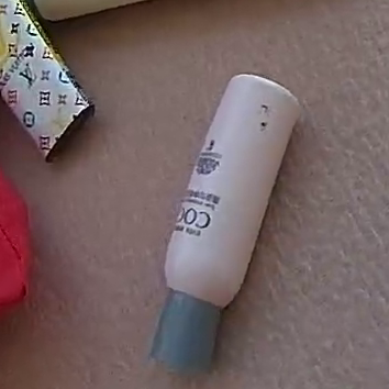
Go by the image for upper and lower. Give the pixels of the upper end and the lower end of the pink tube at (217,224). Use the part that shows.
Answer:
(268,79) and (179,372)
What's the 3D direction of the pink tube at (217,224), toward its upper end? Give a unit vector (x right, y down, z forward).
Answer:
(0.34, -0.93, 0.13)
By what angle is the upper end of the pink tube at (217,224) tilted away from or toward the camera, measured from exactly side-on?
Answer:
6 degrees away from the camera
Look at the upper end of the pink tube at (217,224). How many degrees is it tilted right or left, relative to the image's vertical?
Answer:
17 degrees right
